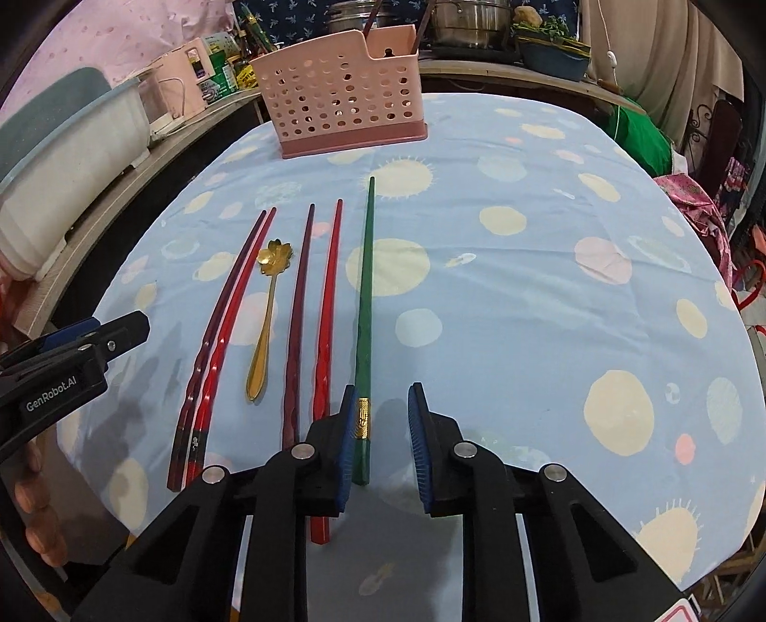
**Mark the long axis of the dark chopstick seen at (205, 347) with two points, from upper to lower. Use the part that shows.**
(265, 210) and (173, 491)

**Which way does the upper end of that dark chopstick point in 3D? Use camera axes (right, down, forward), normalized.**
x=0.03, y=-0.80, z=0.59

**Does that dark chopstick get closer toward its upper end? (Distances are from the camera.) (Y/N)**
N

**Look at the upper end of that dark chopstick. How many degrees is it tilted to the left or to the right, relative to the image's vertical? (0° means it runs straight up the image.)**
18 degrees right

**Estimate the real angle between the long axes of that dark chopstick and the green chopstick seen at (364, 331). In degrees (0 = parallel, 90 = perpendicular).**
2 degrees

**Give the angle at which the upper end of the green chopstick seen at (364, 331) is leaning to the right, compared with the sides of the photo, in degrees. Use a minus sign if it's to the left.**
2

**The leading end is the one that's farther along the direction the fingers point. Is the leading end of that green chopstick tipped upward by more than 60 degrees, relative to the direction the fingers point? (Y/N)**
N

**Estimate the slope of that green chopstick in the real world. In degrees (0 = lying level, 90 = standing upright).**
1 degree

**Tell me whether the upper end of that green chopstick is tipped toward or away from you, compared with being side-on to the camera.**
Away

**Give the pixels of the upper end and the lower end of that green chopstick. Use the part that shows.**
(371, 177) and (362, 485)

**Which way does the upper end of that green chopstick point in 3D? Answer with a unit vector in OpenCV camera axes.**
x=-0.01, y=-0.80, z=0.60

